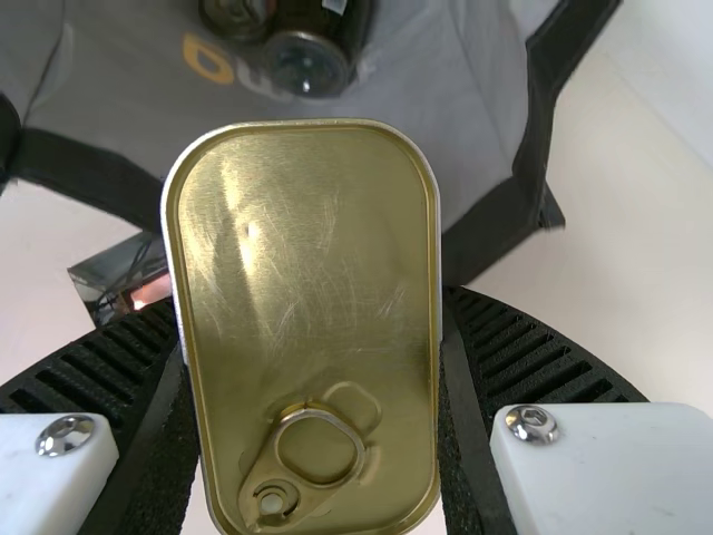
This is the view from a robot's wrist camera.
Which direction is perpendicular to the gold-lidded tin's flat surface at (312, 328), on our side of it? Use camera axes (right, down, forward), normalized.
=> x=0.12, y=0.11, z=-0.99
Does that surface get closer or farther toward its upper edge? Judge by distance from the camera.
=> closer
